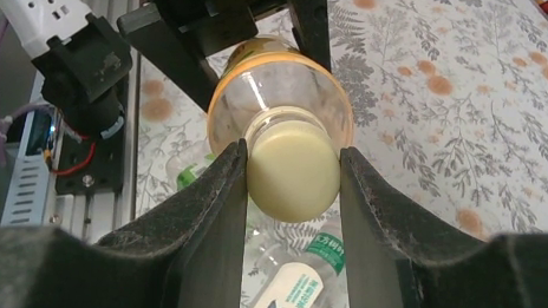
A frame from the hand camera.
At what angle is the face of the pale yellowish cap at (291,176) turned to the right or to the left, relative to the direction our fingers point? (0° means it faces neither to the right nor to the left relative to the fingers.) 2 degrees to the right
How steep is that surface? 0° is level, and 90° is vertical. 57 degrees
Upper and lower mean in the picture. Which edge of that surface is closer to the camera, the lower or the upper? the upper edge
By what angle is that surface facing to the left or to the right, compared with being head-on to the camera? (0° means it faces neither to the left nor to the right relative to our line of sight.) 0 degrees
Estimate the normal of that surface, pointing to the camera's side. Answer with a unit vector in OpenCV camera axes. (-0.03, 0.35, -0.94)
